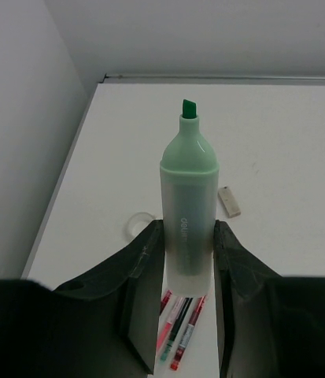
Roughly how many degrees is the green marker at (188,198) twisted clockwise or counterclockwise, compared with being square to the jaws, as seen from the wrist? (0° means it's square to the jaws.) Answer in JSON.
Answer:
{"direction": "clockwise", "degrees": 2}
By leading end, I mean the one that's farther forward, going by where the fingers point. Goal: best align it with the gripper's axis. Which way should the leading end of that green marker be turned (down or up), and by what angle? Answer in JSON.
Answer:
{"turn": "down", "degrees": 71}
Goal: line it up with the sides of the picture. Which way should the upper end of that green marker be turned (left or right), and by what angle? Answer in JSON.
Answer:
{"turn": "none", "degrees": 0}
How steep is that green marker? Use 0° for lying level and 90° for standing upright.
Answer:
63 degrees
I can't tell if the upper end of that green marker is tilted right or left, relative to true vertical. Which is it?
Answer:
right
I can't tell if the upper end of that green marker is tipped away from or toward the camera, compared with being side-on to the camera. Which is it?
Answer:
toward
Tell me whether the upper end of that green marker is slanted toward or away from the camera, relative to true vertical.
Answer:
away
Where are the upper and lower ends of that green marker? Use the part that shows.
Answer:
(188,100) and (188,296)
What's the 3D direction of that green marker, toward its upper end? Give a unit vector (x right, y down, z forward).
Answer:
x=-0.04, y=-0.86, z=-0.52
